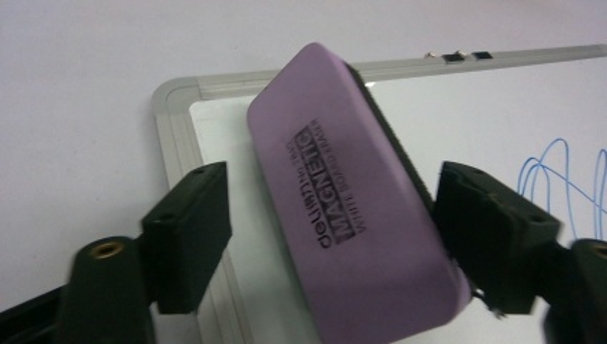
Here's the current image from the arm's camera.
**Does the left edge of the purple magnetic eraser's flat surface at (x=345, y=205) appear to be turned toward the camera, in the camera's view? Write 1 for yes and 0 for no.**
0

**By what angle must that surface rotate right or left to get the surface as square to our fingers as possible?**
turn it right by 35°

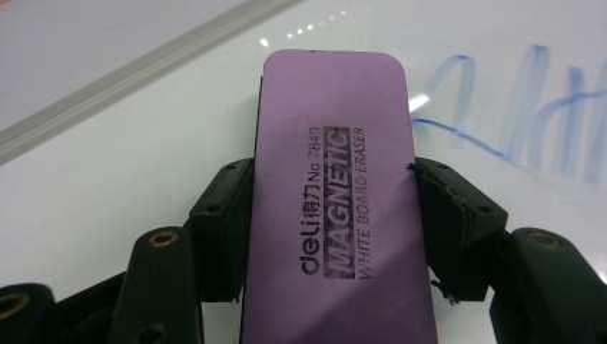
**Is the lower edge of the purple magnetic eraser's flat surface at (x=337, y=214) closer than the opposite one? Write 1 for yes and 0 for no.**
1

